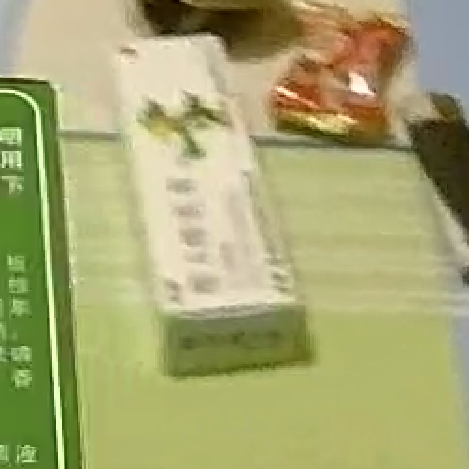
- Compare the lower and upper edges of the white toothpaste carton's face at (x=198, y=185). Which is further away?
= upper
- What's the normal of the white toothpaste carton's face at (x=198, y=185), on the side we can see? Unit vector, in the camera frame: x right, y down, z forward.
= [0.06, -0.71, -0.70]
